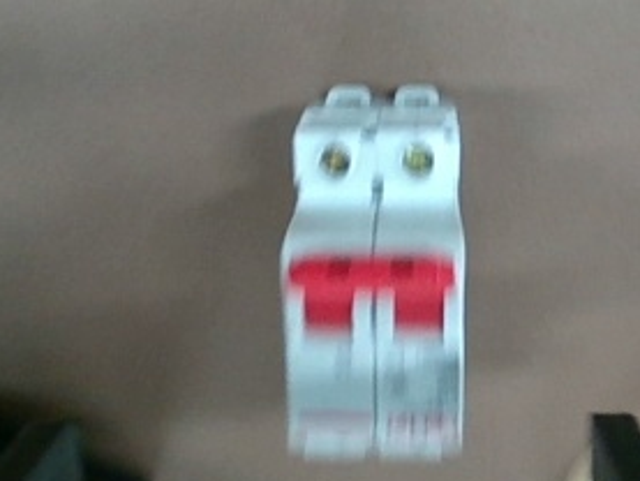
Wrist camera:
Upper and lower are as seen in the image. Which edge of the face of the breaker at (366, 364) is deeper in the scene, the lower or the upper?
lower
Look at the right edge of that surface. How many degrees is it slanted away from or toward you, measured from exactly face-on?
2 deg toward
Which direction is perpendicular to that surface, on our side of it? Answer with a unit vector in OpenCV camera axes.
(-0.07, 0.51, -0.86)
